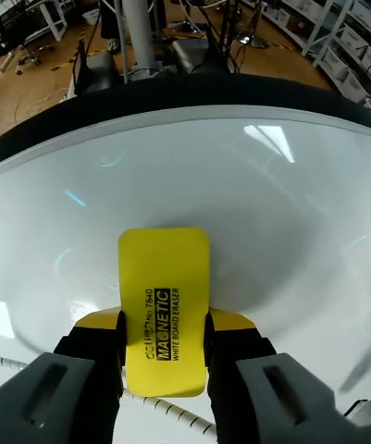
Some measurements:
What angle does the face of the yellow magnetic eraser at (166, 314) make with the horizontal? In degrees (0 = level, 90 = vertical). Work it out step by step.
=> Normal (right, down, forward): [0.08, -0.18, -0.98]
Up: [0.04, -0.16, -0.99]
Result: 2 degrees
